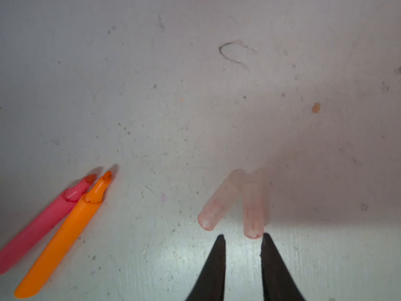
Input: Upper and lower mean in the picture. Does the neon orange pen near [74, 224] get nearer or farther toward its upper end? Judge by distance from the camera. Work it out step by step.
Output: Ends: upper [110, 171]; lower [22, 298]
Axis, lower to upper (right, down, forward): [0.59, -0.78, -0.21]
Result: nearer
